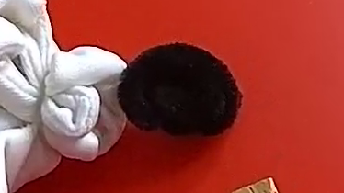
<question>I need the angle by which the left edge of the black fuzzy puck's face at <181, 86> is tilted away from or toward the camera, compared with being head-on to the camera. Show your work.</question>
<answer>Normal (right, down, forward): (-0.09, -0.05, -1.00)
Result: Away by 4 deg</answer>
